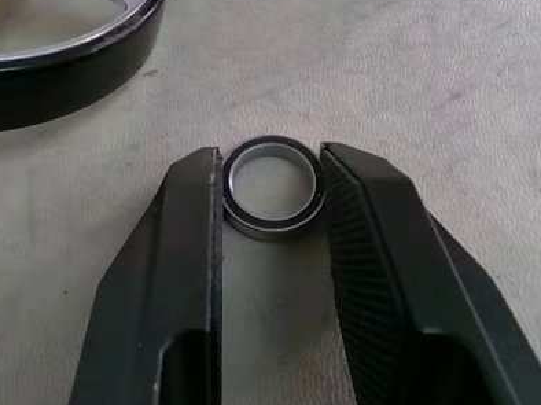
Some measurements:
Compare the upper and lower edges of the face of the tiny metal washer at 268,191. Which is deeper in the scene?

The upper edge.

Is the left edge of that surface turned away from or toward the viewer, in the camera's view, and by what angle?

5° toward the viewer.

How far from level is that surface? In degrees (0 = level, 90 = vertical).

1°.

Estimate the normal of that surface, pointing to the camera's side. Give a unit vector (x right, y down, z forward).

x=0.07, y=-0.42, z=-0.90

